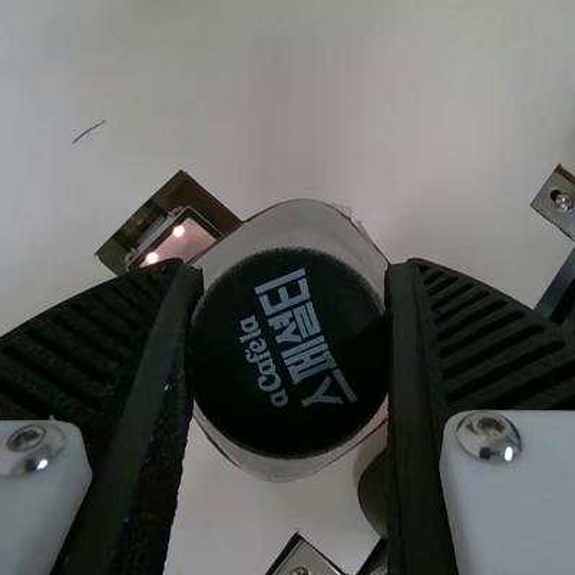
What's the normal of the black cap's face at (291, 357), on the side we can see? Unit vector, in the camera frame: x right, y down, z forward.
x=-0.01, y=0.16, z=-0.99

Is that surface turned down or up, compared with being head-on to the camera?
down

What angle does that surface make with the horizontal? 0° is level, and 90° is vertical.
17 degrees

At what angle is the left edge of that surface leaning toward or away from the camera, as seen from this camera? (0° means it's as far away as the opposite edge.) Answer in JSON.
{"direction": "none", "degrees": 0}

